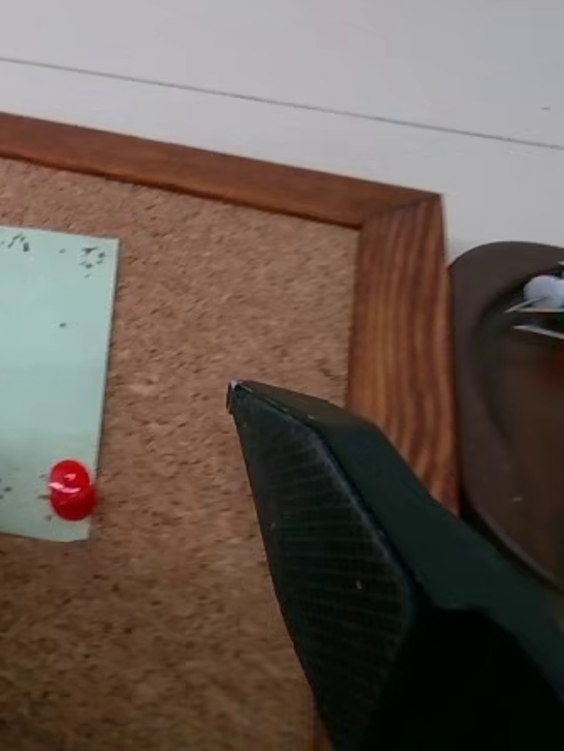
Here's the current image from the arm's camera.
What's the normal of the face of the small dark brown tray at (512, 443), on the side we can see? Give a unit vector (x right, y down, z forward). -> [0.34, -0.61, -0.72]
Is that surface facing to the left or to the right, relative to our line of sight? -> right
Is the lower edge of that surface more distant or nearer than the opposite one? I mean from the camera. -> nearer
